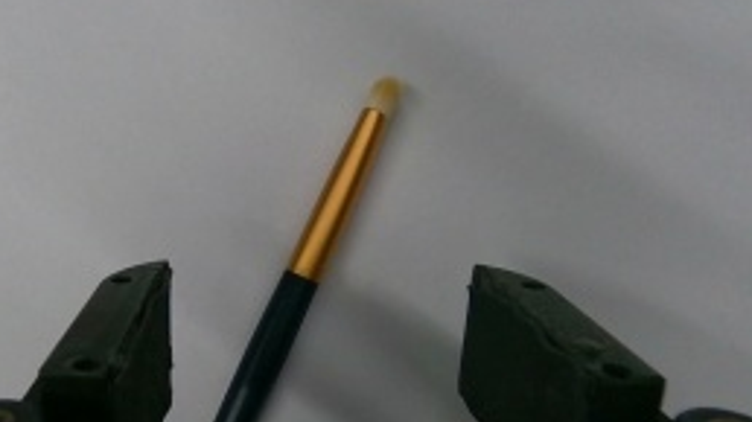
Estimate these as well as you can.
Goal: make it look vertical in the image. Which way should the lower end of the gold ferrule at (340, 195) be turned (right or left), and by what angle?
turn it right by 25 degrees

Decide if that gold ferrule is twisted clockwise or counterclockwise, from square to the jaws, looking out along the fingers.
clockwise

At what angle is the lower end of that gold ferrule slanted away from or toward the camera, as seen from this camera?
toward the camera by 7 degrees

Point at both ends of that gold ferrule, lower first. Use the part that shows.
(302, 276) and (379, 111)

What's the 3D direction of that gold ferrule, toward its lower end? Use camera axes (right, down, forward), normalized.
[-0.41, 0.90, -0.13]

